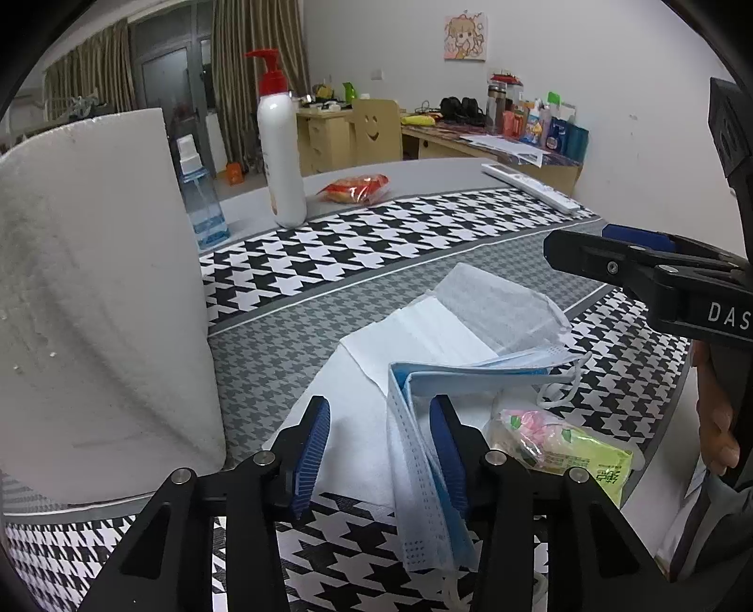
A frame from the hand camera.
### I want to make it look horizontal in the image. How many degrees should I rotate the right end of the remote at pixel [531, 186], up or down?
Turn it up by 27°

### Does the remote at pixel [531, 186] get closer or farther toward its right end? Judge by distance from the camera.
Closer

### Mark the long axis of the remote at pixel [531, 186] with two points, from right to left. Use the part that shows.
[579, 213] and [482, 164]

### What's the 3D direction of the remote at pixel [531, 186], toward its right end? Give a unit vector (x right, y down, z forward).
[0.52, 0.59, -0.62]

